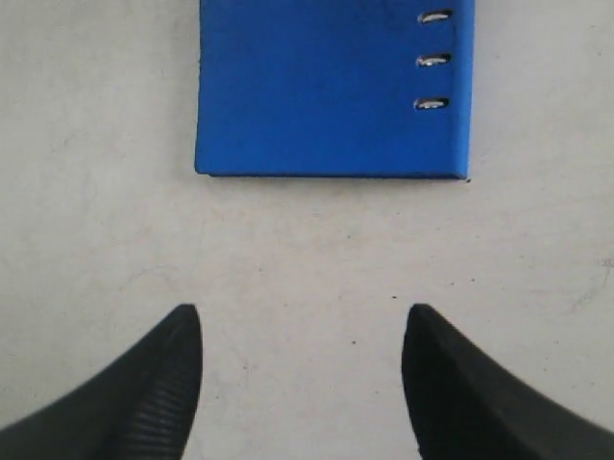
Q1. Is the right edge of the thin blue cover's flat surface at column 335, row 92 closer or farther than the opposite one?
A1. closer

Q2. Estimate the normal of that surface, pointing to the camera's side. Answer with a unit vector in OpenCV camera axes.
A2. (-0.48, -0.01, -0.88)

